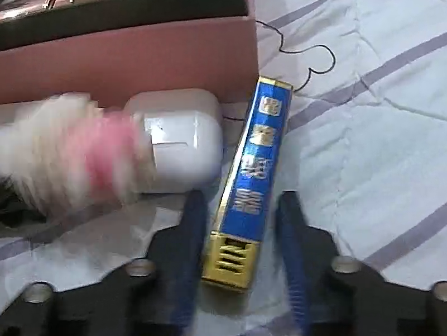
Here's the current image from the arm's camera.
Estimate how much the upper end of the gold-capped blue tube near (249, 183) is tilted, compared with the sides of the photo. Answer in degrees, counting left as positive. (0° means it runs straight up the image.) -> -15
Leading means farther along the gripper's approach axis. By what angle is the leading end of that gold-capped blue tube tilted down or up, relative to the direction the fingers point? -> up by 46°
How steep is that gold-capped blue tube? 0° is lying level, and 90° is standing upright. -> 3°
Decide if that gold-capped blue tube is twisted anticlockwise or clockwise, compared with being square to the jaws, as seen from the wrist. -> clockwise
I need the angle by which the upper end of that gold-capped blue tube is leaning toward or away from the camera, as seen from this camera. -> away by 20°
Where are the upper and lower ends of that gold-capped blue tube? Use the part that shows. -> (276, 79) and (221, 286)
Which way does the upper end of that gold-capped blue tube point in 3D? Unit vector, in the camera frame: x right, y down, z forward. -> [0.27, -0.90, 0.33]
